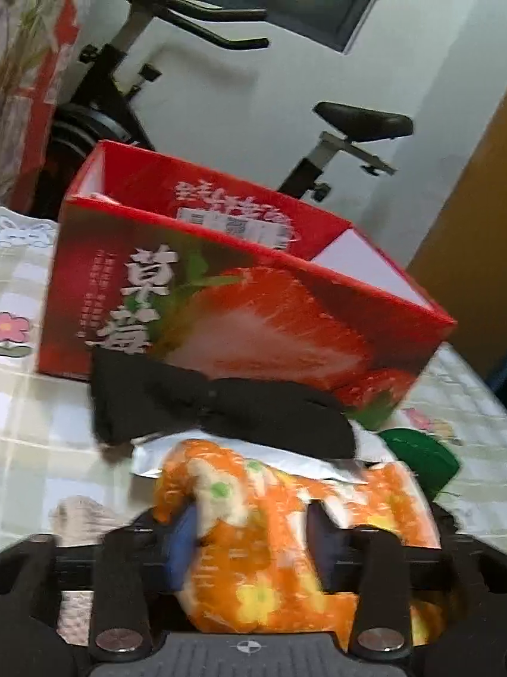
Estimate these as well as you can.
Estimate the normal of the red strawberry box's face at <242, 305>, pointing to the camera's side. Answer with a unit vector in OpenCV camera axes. x=0.20, y=0.55, z=-0.81
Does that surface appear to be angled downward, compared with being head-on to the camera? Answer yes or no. yes
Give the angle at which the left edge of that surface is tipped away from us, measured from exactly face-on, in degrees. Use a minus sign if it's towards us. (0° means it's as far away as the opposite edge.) -12
